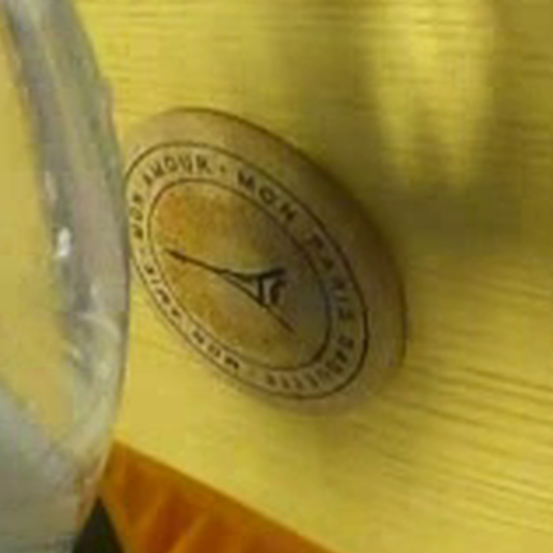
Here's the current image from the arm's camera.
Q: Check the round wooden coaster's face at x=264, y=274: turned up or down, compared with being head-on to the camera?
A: Down
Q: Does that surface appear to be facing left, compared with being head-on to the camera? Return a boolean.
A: True
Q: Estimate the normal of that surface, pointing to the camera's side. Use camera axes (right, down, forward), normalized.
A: [-0.64, 0.49, -0.59]
